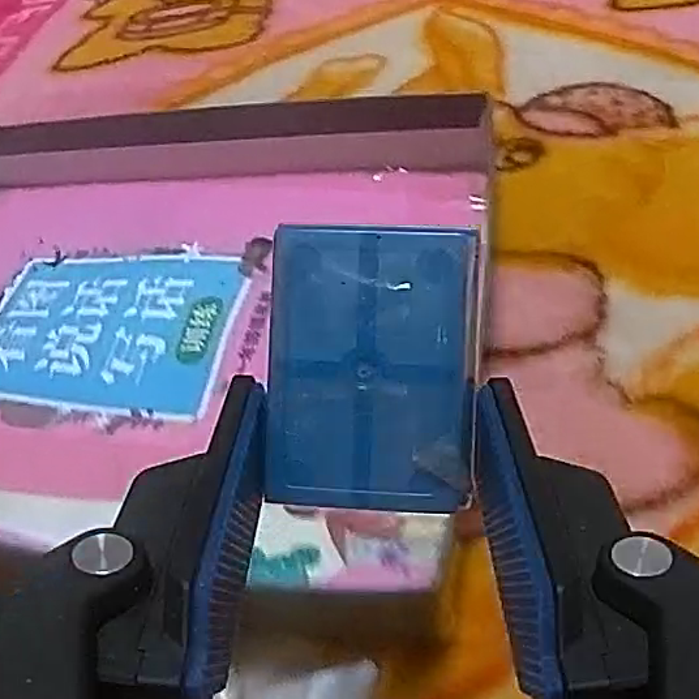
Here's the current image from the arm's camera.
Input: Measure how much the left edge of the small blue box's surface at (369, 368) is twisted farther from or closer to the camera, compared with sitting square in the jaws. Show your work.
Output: Normal (right, down, forward): x=-0.20, y=0.07, z=-0.98
Line between the fingertips: x=1.00, y=0.00, z=-0.02
Result: 11 deg farther from the camera
